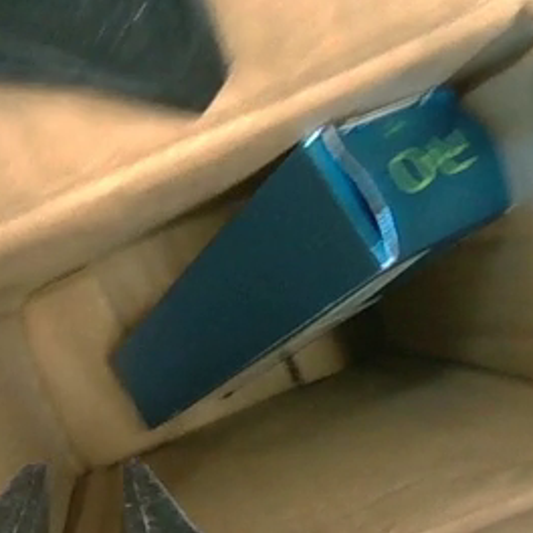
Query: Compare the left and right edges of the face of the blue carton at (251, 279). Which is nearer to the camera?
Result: right
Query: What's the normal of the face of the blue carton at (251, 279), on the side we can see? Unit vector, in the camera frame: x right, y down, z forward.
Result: (-0.74, 0.38, -0.56)
